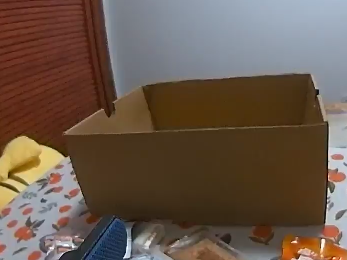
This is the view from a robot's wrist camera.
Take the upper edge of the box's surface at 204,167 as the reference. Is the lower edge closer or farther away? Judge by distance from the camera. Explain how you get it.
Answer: Normal (right, down, forward): [-0.33, 0.42, -0.85]
Result: farther away
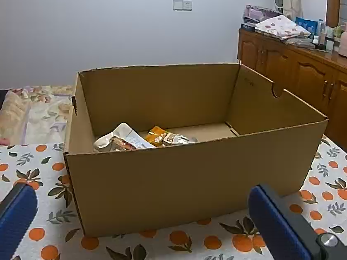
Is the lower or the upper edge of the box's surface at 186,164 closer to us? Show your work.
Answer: Normal (right, down, forward): [0.29, 0.54, -0.79]
Result: the upper edge
